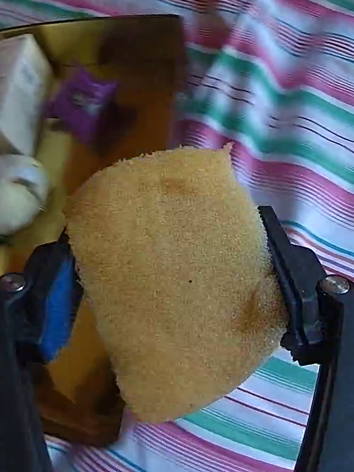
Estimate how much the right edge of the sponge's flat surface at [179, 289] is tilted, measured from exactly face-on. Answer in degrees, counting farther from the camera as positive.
-2
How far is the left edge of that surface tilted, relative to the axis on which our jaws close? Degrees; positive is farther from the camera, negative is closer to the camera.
3
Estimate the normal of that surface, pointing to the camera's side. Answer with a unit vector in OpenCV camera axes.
[-0.04, -0.26, -0.96]
